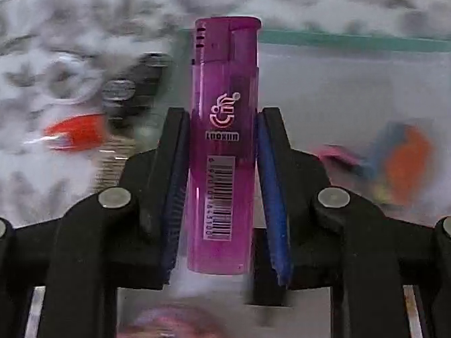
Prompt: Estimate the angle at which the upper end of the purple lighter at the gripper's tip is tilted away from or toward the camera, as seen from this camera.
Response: Toward by 3°.

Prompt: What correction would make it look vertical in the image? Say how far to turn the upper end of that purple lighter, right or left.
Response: 0°.

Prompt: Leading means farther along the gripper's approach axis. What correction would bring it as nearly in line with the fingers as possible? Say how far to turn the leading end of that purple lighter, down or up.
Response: Turn it down by 59°.

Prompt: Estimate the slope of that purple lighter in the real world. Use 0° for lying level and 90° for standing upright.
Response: 22°.

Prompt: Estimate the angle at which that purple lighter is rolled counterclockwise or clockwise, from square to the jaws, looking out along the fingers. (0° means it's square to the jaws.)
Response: 0°.

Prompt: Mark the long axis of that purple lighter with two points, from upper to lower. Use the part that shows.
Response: x=224, y=16 and x=222, y=273

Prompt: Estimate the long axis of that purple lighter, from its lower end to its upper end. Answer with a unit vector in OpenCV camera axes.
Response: x=0.01, y=-0.99, z=-0.11

